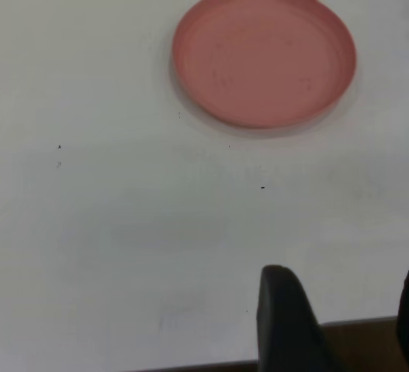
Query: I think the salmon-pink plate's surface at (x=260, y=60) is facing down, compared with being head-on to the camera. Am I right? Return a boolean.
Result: False
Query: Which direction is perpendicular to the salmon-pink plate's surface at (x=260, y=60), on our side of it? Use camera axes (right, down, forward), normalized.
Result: x=0.04, y=-0.44, z=-0.90
